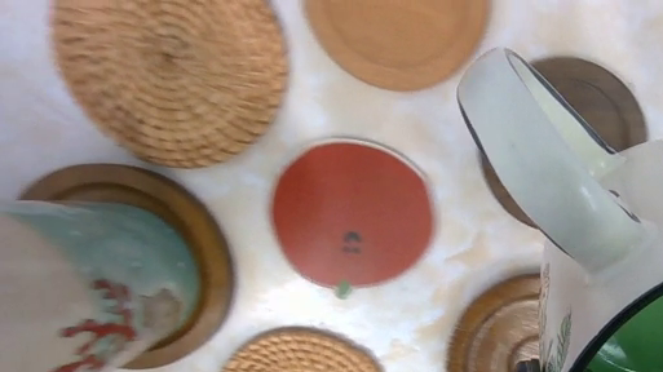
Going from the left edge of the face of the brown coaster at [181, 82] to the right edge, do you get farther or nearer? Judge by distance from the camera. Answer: Nearer
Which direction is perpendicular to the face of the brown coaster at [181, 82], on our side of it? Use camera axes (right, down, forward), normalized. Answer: [-0.28, 0.06, -0.96]
